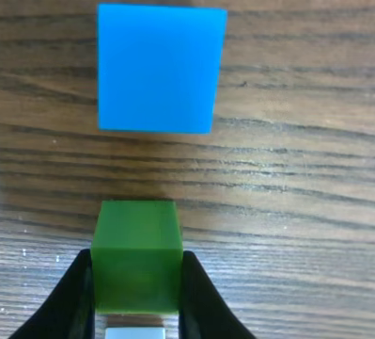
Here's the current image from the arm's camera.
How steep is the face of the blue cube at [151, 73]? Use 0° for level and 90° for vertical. 3 deg.
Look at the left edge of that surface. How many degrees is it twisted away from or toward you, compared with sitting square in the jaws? Away from me by 2 deg.
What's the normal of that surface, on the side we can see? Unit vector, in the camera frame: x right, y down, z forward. [0.10, 0.35, -0.93]
